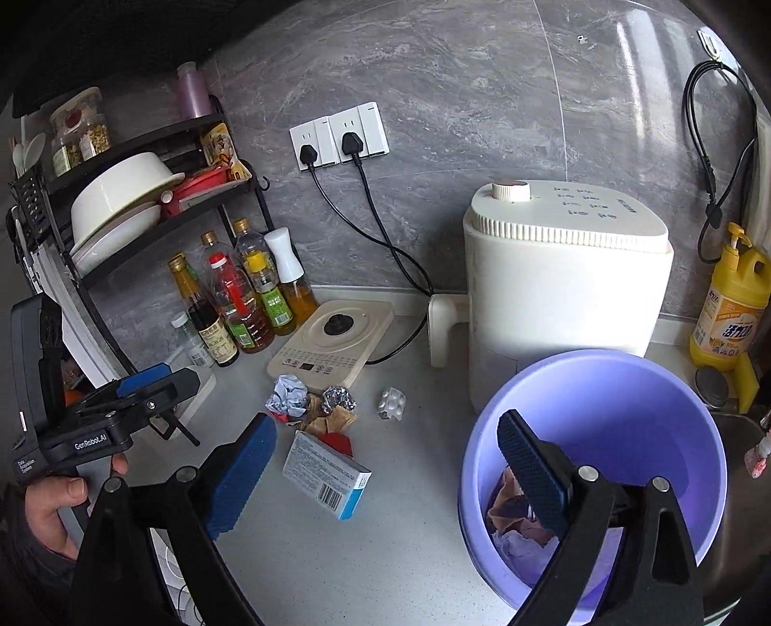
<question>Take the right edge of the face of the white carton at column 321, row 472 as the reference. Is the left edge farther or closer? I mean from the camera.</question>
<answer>Farther</answer>
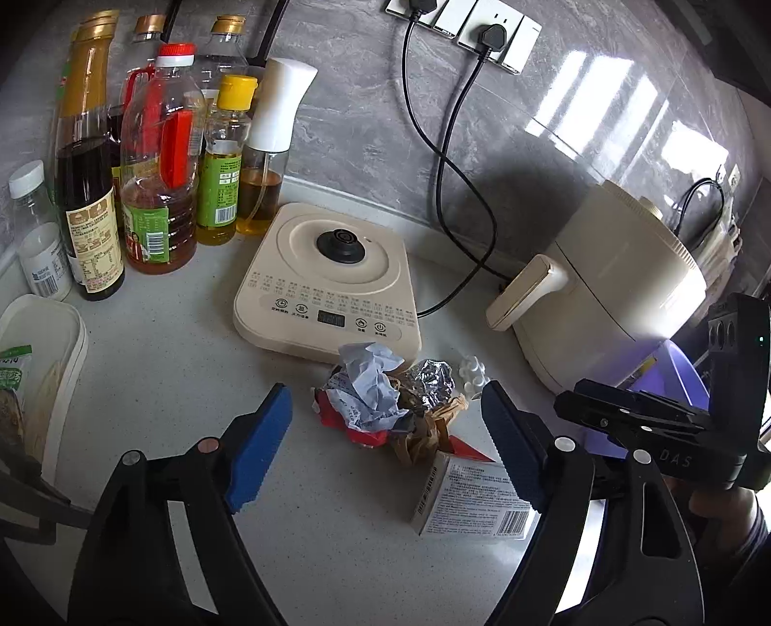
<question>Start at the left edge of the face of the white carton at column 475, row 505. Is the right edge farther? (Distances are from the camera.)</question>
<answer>Yes</answer>
